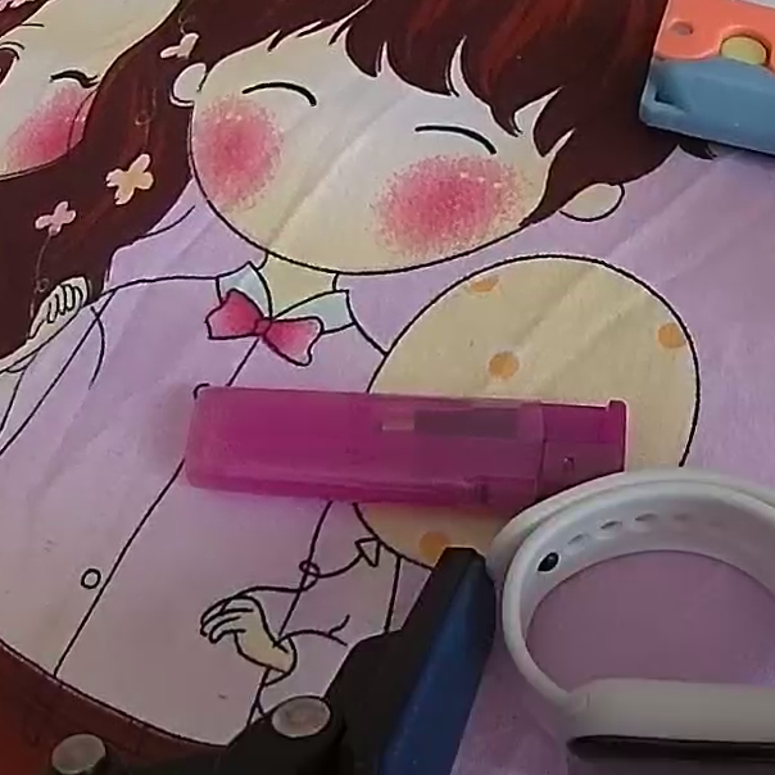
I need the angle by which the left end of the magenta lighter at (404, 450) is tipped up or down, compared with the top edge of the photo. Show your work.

Ends: left (182, 434); right (628, 460)
Result: Up by 3°

